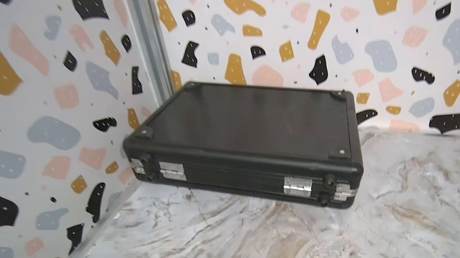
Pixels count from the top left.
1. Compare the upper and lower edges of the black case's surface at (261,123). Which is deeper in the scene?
upper
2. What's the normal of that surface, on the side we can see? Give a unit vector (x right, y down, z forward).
(-0.10, -0.87, -0.49)
